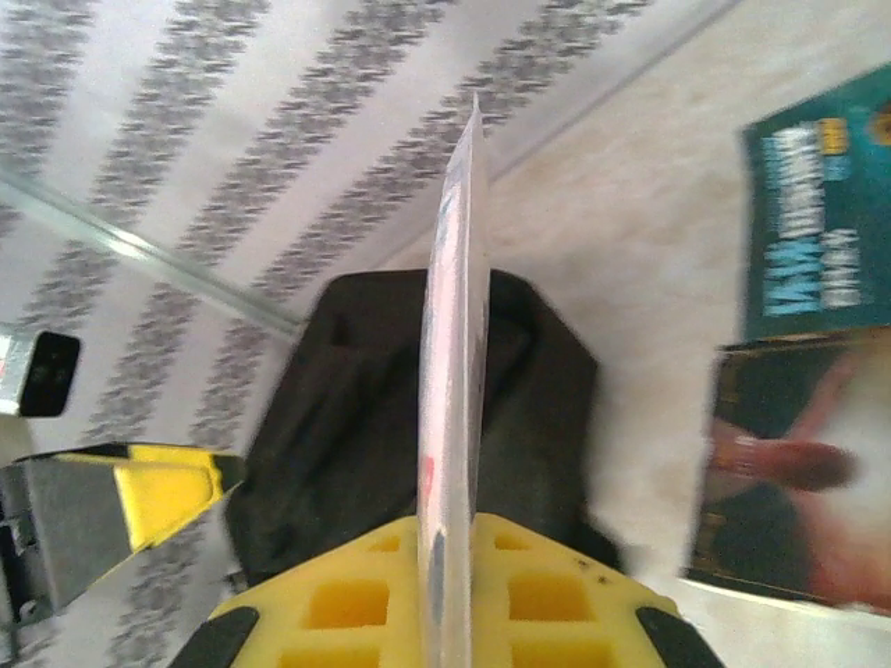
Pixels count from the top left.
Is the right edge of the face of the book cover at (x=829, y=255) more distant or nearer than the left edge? nearer
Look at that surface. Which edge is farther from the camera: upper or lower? the upper edge
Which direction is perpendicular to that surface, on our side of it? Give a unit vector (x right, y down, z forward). [-0.74, -0.40, -0.53]
